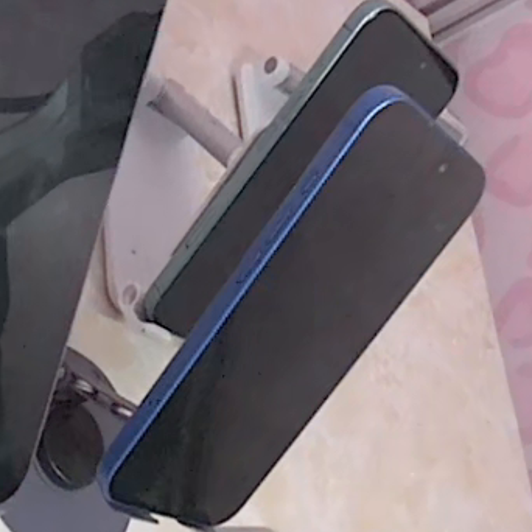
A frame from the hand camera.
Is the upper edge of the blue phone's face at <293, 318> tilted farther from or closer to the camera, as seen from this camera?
closer
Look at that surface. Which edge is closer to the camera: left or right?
left
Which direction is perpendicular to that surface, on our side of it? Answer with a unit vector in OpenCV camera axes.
x=0.55, y=0.53, z=-0.65
